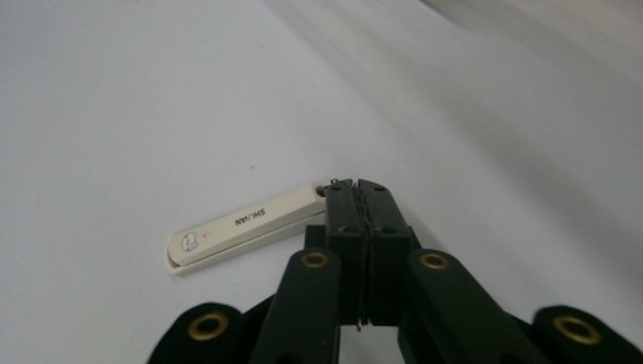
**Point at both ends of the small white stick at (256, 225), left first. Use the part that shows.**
(166, 260) and (337, 194)

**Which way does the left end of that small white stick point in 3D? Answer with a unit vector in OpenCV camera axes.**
(-0.93, 0.36, -0.07)

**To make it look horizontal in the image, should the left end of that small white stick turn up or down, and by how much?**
turn it 21 degrees up

